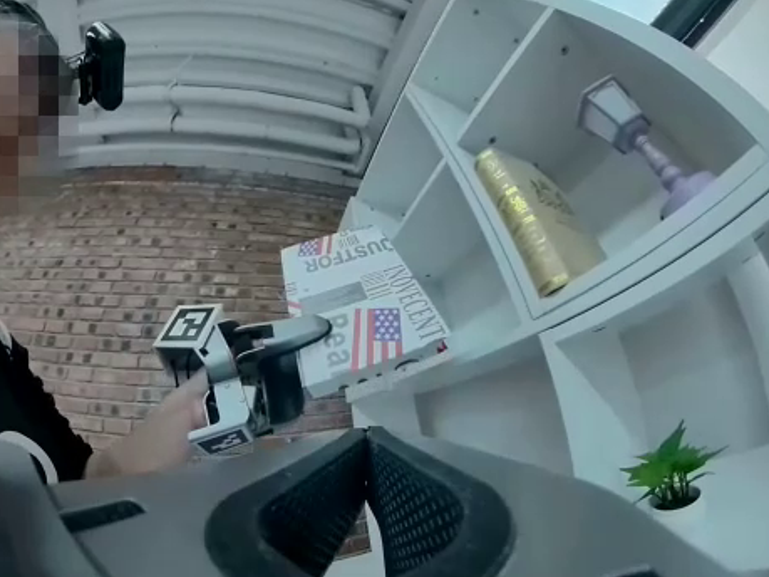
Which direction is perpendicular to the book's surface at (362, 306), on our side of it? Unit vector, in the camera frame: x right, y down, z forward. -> [-0.03, -0.64, -0.77]
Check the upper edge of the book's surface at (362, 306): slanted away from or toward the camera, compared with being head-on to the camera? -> away
